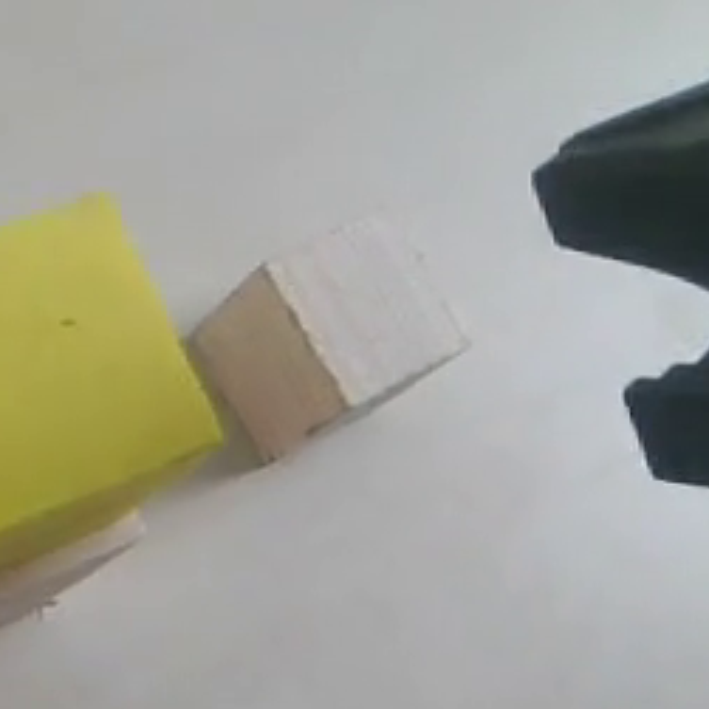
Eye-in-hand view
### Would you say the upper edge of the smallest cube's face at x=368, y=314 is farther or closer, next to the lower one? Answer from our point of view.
Farther

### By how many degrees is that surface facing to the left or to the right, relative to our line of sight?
Right by 34 degrees

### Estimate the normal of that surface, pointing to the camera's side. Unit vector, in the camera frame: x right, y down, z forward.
x=0.51, y=-0.40, z=-0.76

